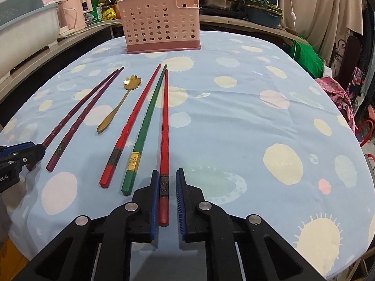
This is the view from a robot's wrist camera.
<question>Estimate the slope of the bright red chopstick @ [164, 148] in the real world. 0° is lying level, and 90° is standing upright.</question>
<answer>1°</answer>
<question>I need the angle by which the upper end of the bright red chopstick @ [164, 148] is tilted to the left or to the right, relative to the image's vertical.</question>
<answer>1° right</answer>
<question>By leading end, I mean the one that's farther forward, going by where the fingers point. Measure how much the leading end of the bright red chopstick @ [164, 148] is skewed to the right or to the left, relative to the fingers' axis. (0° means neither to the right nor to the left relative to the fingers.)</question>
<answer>0°</answer>
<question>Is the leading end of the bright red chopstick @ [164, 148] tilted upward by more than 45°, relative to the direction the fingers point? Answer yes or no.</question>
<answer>no</answer>
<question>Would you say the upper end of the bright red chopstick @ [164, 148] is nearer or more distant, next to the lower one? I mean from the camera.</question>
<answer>more distant</answer>
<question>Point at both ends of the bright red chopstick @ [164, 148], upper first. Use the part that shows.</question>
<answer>[166, 69] and [163, 227]</answer>
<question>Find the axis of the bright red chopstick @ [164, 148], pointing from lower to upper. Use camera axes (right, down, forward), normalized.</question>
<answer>[-0.08, -0.74, 0.66]</answer>
